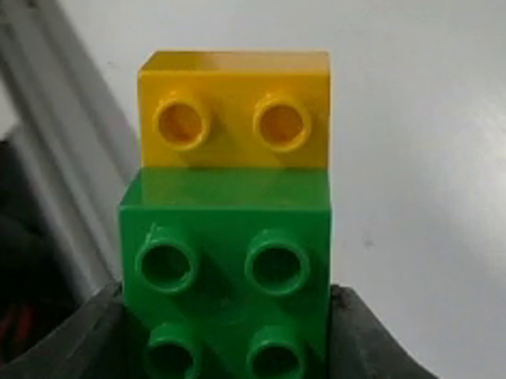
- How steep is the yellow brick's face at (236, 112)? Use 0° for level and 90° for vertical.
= 40 degrees
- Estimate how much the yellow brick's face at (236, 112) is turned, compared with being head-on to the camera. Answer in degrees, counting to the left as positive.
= 7
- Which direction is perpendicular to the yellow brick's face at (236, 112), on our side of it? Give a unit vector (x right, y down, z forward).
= x=-0.10, y=0.17, z=-0.98
